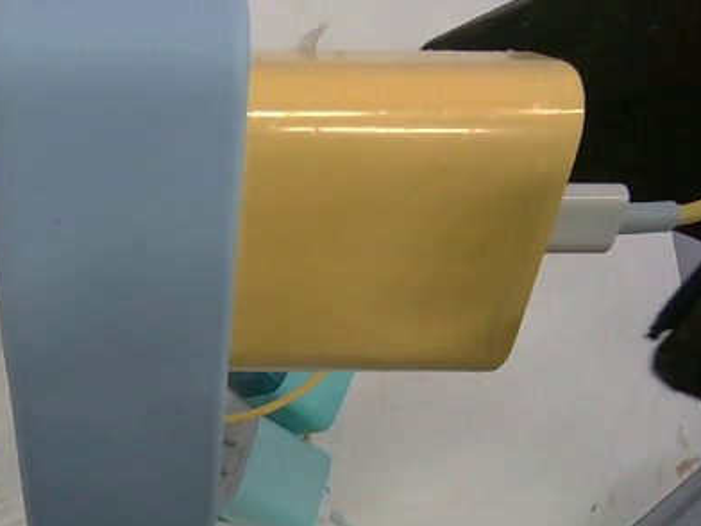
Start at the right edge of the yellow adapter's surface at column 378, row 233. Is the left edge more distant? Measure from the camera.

no

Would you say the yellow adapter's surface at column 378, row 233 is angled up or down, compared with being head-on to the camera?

down

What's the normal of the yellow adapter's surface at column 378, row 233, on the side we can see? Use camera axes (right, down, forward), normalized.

[0.22, 0.31, -0.92]

